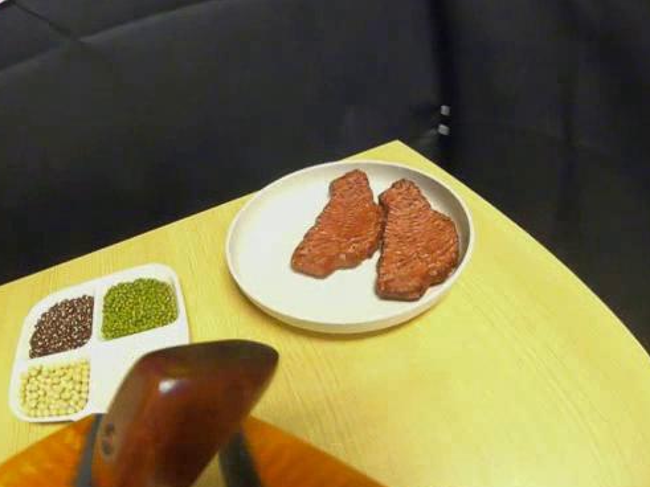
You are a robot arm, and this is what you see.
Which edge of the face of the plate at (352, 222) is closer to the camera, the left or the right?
The right edge
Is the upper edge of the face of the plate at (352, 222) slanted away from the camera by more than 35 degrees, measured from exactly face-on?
Yes
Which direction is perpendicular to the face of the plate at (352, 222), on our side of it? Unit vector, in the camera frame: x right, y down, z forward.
[-0.21, -0.68, -0.70]
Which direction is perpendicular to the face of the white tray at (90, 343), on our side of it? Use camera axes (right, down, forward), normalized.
[-0.15, -0.73, -0.67]
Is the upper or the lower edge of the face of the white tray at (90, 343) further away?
The upper edge
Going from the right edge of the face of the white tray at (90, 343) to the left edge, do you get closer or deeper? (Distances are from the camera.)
Deeper
